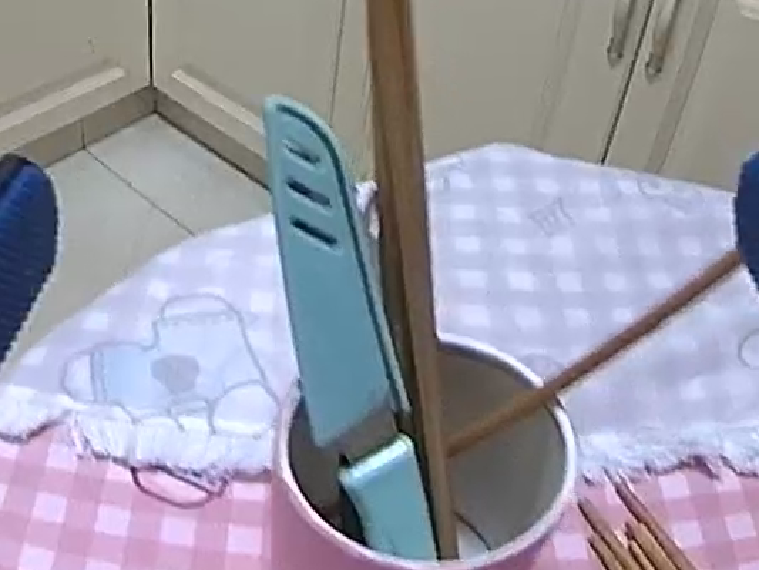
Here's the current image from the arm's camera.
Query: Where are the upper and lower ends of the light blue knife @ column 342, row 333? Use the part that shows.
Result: column 290, row 93 and column 400, row 567
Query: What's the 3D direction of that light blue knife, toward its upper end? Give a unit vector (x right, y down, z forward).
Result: (-0.19, -0.92, -0.34)
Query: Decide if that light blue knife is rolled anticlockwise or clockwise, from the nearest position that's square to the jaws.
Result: anticlockwise
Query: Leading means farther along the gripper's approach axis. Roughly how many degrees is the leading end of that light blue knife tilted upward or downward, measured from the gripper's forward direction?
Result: up by 71°
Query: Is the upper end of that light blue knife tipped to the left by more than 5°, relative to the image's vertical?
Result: yep
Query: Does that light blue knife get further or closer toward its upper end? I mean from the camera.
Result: closer
